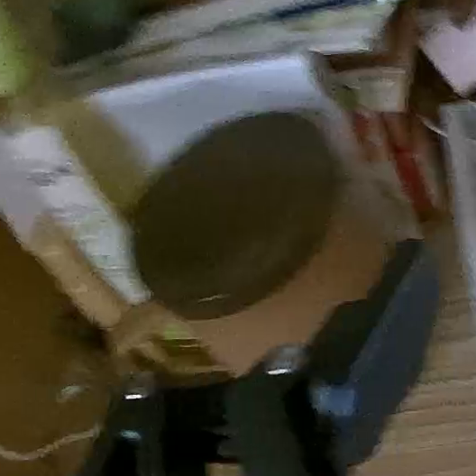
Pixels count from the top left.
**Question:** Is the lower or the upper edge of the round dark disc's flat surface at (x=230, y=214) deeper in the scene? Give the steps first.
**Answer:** Normal (right, down, forward): [-0.48, -0.60, -0.65]
Result: The upper edge

